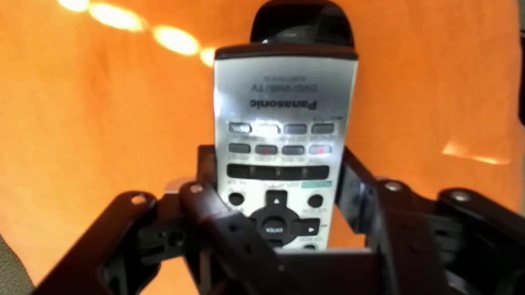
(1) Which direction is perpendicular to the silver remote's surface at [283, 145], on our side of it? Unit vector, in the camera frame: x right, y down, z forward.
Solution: [0.10, 0.48, -0.87]
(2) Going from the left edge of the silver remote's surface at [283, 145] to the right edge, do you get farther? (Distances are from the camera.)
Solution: yes
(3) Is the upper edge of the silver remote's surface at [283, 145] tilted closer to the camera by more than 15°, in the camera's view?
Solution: yes
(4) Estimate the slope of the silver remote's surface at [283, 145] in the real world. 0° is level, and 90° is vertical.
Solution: 1°
